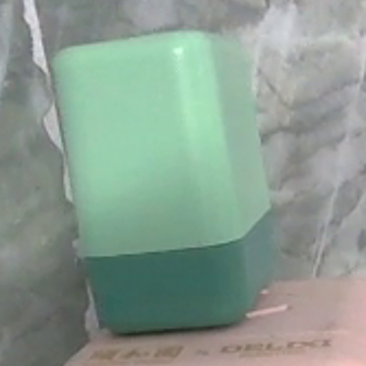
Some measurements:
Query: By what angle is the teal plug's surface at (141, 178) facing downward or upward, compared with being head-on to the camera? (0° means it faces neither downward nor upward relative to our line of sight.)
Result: Down by 4°
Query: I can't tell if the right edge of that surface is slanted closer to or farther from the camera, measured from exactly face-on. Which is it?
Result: Closer
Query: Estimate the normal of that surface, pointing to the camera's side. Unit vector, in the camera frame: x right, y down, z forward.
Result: (-0.19, 0.07, -0.98)
